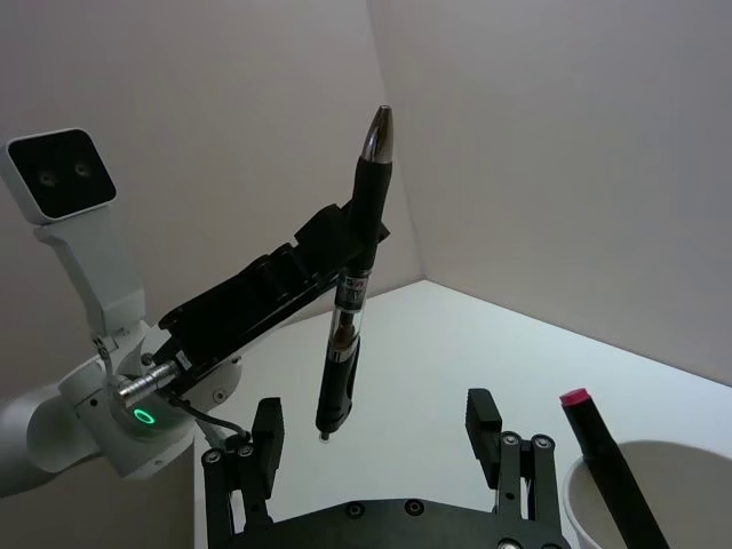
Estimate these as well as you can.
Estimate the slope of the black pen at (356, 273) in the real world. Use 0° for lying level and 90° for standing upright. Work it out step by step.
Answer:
Ends: lower (327, 441); upper (385, 105)
Axis, upper to lower (right, down, forward): [-0.16, 0.86, 0.49]
Up: [-0.24, -0.93, -0.29]
Result: 64°
